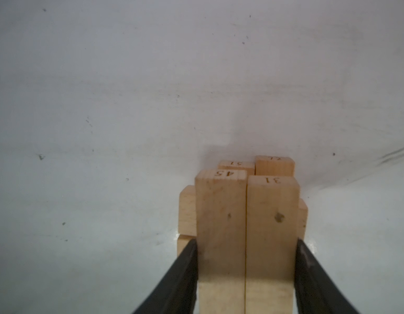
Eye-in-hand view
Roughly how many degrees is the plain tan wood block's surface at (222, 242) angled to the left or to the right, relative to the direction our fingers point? To the left by 3°
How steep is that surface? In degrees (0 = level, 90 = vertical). 1°
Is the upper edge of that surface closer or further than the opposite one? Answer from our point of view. Closer
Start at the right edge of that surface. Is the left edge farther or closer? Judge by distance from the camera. Farther
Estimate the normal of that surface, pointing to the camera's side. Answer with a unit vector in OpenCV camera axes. [-0.27, 0.19, -0.94]
